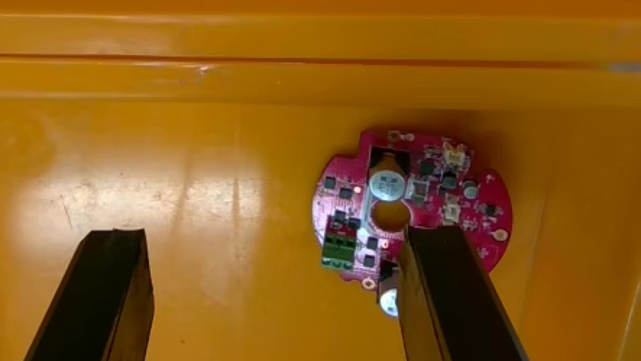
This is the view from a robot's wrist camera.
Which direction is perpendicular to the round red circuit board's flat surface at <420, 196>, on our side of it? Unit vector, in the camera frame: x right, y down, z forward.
[-0.10, 0.58, -0.81]
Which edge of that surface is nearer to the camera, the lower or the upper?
the upper edge
